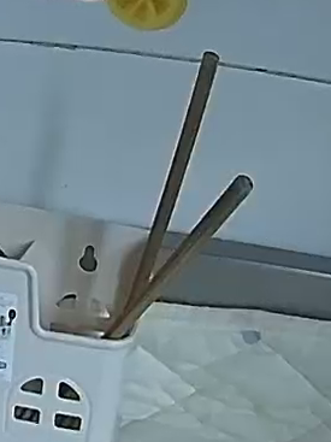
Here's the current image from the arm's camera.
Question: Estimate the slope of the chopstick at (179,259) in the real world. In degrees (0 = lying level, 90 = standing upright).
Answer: 59 deg

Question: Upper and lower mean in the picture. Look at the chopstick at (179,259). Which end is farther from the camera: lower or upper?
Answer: lower

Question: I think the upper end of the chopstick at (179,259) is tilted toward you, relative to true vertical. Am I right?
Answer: yep

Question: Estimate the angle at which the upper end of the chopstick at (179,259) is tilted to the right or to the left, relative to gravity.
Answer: right by 25 deg

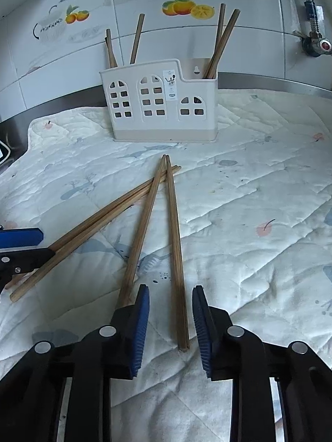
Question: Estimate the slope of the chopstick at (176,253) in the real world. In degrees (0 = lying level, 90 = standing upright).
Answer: 1 deg

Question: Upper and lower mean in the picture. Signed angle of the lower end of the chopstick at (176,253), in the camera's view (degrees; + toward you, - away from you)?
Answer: 50

